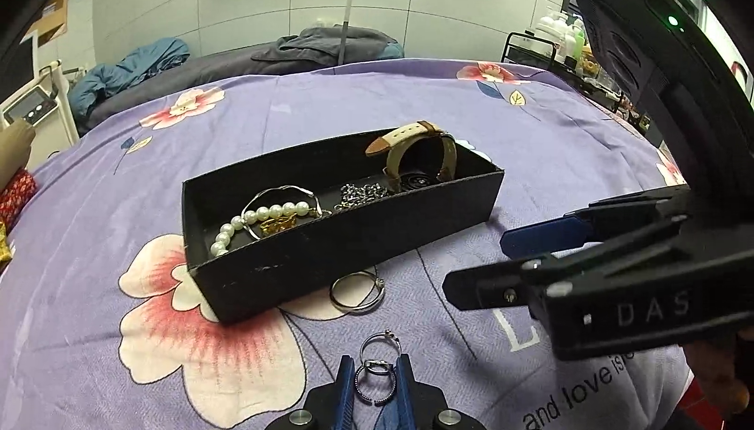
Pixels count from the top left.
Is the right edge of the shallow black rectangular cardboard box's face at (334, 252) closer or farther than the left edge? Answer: farther
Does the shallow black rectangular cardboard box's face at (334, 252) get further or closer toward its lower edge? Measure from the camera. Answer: further
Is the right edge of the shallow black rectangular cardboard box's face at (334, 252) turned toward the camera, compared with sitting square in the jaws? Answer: no
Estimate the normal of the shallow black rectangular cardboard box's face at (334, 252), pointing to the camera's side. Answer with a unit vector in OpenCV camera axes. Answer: x=0.53, y=0.51, z=-0.68
